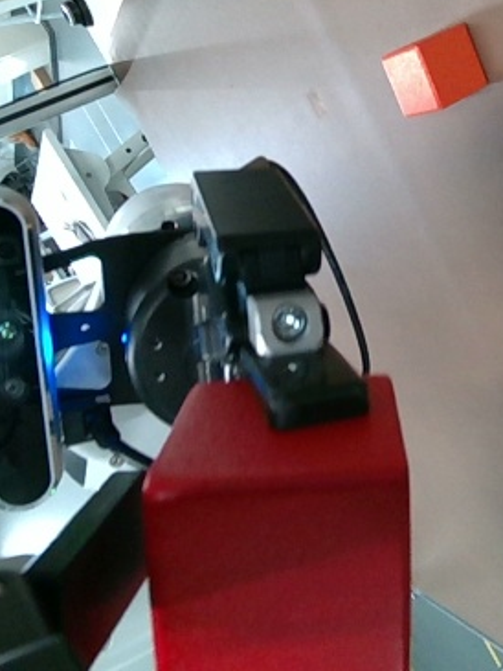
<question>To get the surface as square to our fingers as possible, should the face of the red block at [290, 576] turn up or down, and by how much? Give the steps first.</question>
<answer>Normal (right, down, forward): x=-0.06, y=0.29, z=-0.96
Fingers: x=0.21, y=-0.25, z=0.94
Result: turn it up by 2°</answer>
